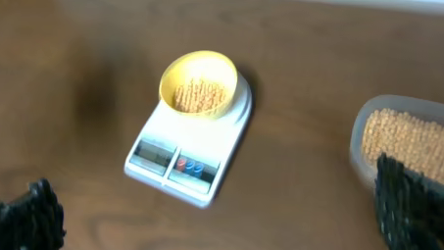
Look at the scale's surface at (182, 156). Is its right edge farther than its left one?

No

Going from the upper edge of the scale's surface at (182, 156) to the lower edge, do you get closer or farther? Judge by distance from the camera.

Closer

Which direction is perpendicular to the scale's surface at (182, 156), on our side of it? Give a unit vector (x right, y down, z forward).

x=-0.21, y=-0.43, z=-0.88

